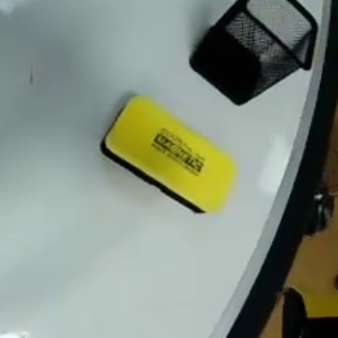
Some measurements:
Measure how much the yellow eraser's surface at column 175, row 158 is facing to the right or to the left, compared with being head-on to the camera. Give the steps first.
Normal (right, down, forward): (0.40, -0.17, -0.90)
Result: Right by 25 degrees
